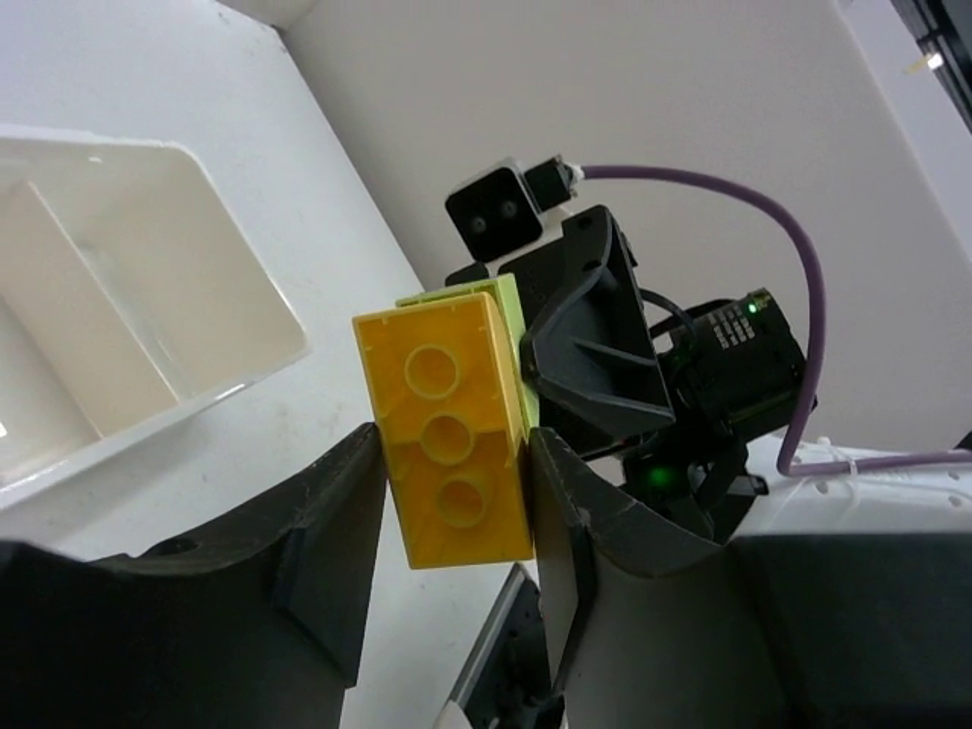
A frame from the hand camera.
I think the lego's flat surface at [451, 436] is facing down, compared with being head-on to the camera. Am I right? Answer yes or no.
Yes
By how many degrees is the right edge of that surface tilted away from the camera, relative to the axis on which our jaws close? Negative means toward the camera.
-7
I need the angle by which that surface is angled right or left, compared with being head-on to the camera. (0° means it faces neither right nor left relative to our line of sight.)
Left by 11 deg
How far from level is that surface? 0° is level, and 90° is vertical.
77 deg
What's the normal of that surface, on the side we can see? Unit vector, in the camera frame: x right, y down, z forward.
(-0.13, 0.08, -0.99)
